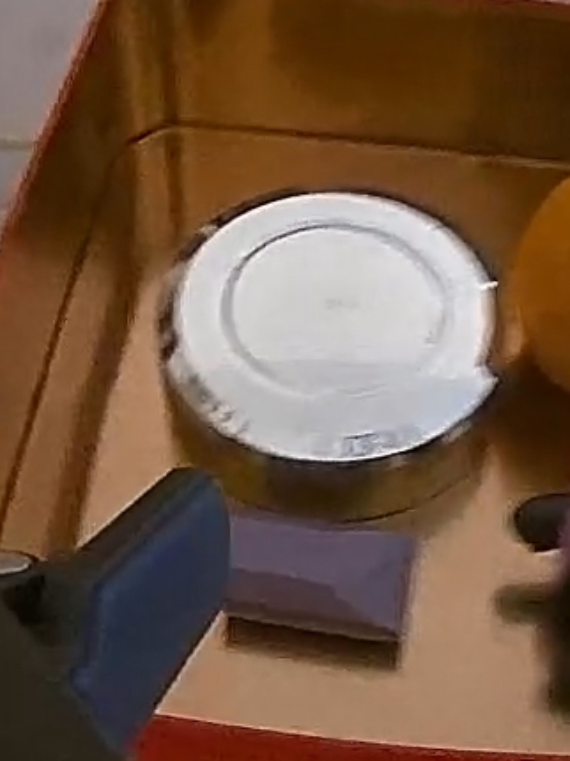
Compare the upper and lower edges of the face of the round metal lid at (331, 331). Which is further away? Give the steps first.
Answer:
Normal (right, down, forward): (-0.02, -0.57, -0.82)
Result: Upper
